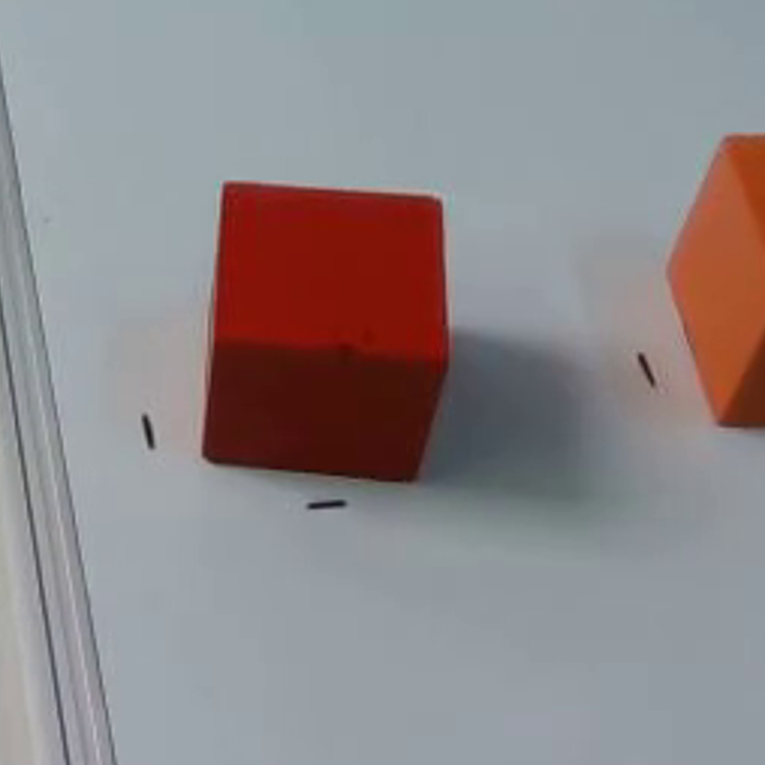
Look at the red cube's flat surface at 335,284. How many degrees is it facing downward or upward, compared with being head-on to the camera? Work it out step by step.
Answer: Normal (right, down, forward): [0.13, -0.59, -0.79]
Result: up by 40 deg
